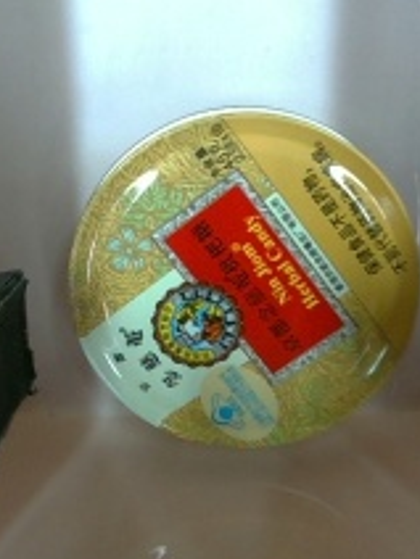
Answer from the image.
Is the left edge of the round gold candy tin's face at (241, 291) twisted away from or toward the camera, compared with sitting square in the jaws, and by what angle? away from the camera by 2°
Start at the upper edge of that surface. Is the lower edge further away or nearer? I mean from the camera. further away
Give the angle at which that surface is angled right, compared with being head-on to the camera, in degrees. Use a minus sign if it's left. 3
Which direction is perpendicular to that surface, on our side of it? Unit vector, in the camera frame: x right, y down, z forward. [0.00, 0.27, -0.96]
